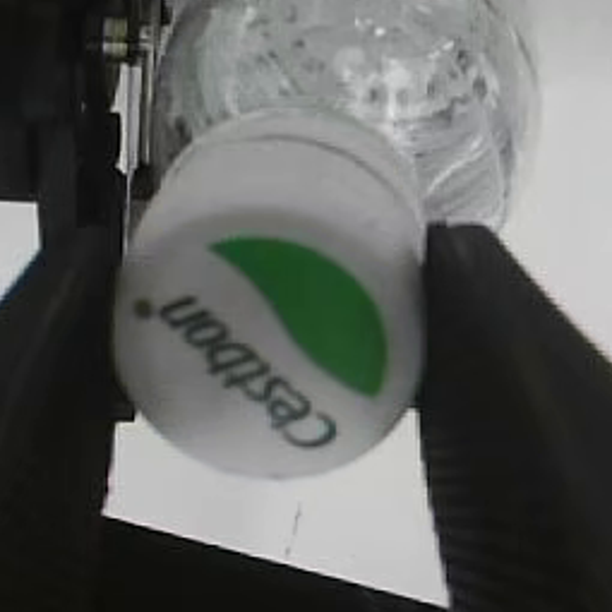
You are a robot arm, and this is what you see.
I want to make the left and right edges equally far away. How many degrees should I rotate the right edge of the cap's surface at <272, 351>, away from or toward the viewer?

Turn it away from the viewer by 6 deg.

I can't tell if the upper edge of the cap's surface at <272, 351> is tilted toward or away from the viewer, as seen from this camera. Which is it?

Toward.

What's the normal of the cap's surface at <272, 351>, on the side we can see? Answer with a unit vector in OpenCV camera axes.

[-0.07, 0.44, -0.90]

